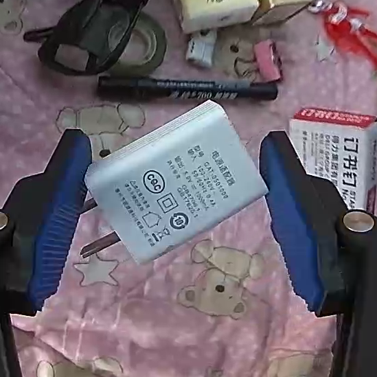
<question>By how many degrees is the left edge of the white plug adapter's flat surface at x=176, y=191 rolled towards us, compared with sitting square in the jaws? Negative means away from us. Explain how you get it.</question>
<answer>Normal (right, down, forward): (0.16, 0.27, -0.95)
Line between the fingertips: (1.00, -0.01, 0.05)
Result: 6</answer>
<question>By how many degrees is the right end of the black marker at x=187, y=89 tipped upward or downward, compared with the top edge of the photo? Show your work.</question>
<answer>Ends: right x=277, y=90; left x=97, y=87
Result: 1 degree down</answer>
